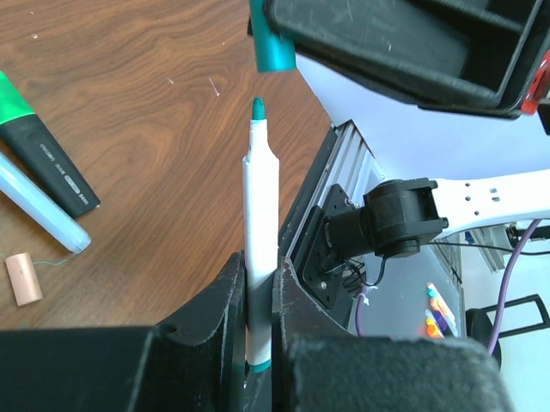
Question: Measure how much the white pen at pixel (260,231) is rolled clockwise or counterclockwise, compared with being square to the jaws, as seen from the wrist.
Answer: 2° clockwise

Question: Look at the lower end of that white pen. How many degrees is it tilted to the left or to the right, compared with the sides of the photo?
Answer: 1° to the left

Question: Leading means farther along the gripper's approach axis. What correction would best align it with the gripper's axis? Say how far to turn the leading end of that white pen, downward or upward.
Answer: turn it 59° downward

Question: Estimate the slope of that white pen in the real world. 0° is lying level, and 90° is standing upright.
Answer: 29°

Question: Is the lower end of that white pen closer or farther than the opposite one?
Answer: farther

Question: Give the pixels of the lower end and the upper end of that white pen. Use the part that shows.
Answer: (258,372) and (262,97)

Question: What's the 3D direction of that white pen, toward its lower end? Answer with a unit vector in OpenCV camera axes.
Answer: (-0.03, 0.96, 0.28)

